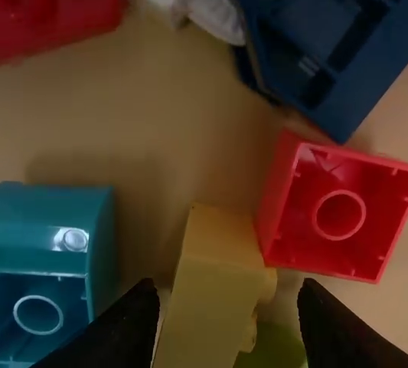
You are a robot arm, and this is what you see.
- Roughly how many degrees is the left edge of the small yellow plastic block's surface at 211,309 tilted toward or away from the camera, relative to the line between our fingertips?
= toward by 2°
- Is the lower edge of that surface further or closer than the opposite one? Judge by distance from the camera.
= further
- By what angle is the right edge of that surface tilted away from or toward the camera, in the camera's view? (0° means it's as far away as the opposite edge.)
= 0°
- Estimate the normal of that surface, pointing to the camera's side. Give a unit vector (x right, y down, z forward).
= x=-0.03, y=0.29, z=-0.96
